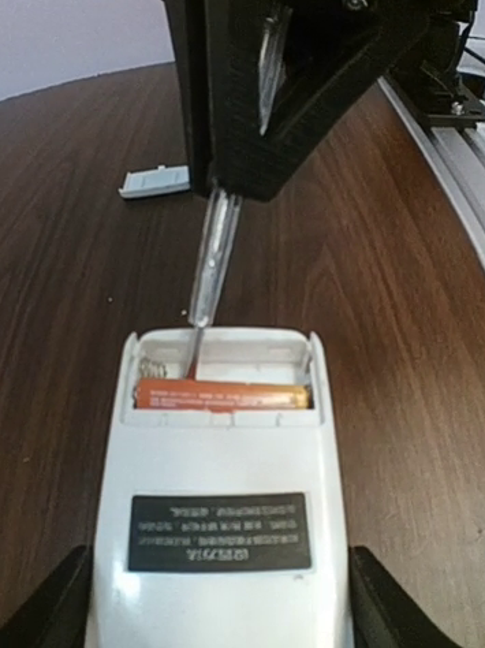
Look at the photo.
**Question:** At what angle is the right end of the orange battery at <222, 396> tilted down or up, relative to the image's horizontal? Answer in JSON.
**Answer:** {"direction": "down", "degrees": 2}

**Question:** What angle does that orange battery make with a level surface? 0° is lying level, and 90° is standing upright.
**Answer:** 9 degrees

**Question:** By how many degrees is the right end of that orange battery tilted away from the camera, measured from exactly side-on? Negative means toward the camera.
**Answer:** 0

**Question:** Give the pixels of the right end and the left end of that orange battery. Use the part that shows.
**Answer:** <309, 398> and <136, 393>

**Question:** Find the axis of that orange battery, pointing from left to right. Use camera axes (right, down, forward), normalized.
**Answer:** x=1.00, y=0.03, z=0.04

